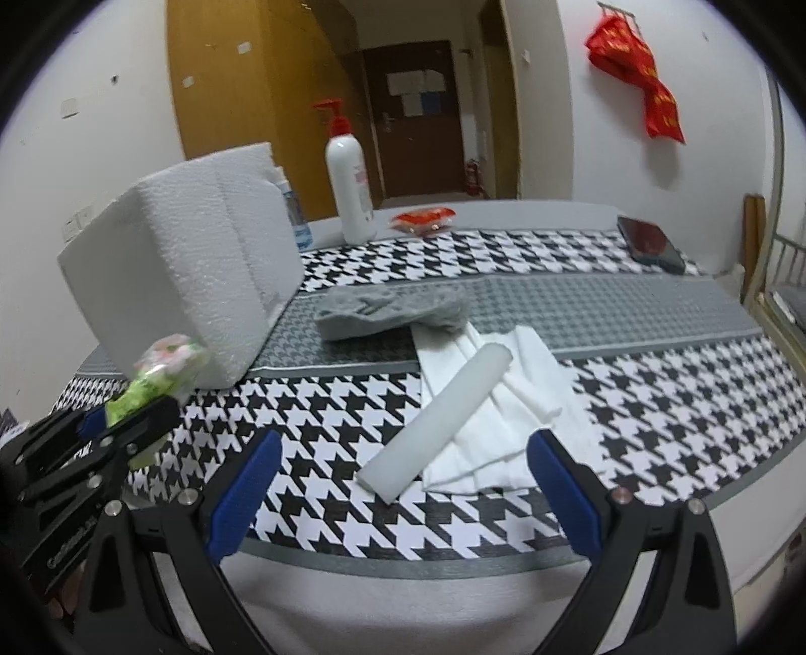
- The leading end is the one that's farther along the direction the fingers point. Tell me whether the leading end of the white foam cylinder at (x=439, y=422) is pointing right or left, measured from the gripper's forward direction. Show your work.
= Ends: upper (x=504, y=345); lower (x=370, y=494)
Axis, lower to upper (right, down, forward): x=0.67, y=-0.58, z=0.46
Fingers: x=0.00, y=-0.21, z=0.98
Result: right
